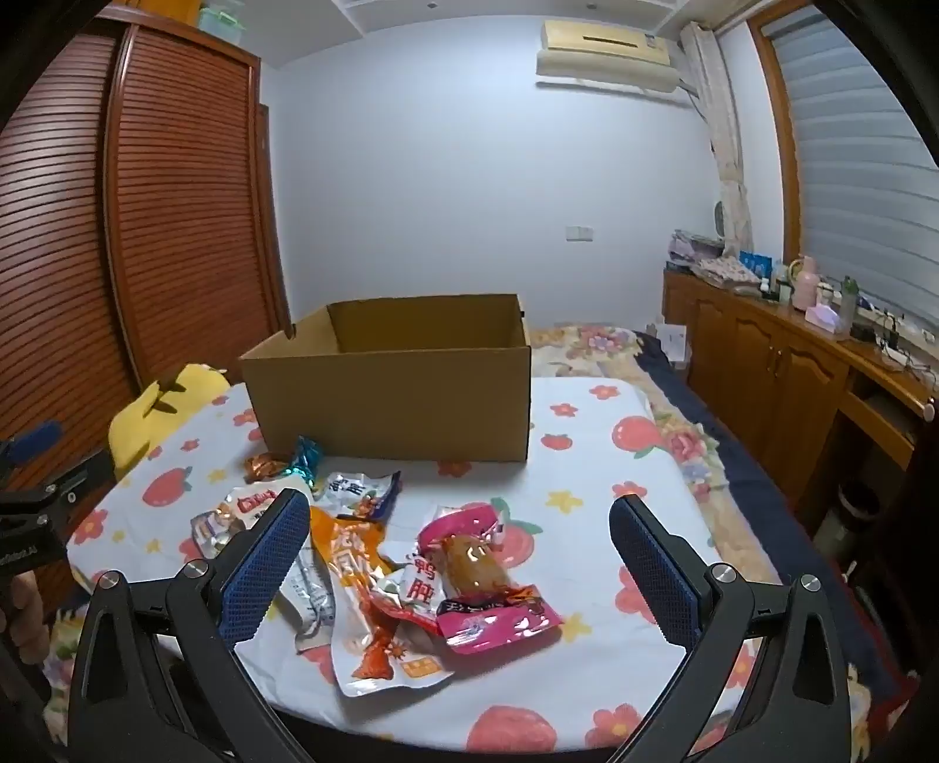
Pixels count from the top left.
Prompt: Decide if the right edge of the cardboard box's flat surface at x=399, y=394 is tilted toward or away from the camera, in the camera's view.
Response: toward

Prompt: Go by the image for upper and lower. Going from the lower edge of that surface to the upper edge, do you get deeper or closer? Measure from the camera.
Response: closer

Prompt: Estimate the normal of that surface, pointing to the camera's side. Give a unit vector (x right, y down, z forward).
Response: (-0.08, 0.46, -0.88)

